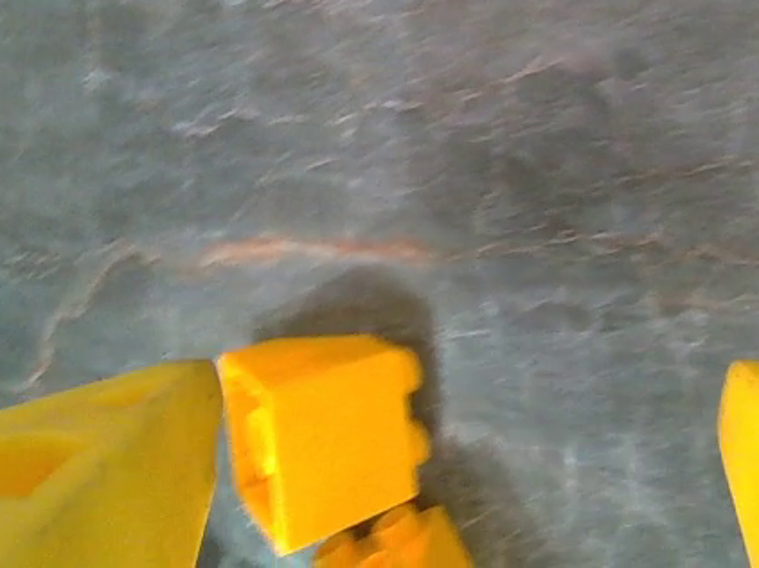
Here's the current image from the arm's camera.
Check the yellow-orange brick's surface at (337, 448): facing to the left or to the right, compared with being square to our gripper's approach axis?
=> right
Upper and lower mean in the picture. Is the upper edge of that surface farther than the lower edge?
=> no
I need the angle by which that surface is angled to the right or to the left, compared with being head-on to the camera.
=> 26° right
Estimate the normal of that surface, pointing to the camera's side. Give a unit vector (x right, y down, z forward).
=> x=0.46, y=0.12, z=-0.88
